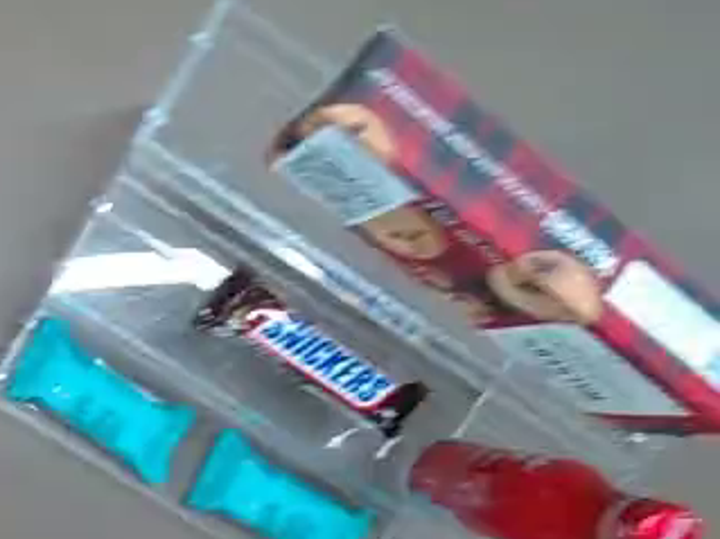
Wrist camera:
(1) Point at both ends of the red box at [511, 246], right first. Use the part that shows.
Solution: [718, 430] and [324, 79]
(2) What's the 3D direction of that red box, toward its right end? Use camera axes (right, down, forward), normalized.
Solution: x=0.72, y=0.65, z=0.25
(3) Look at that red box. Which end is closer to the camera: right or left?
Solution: Left
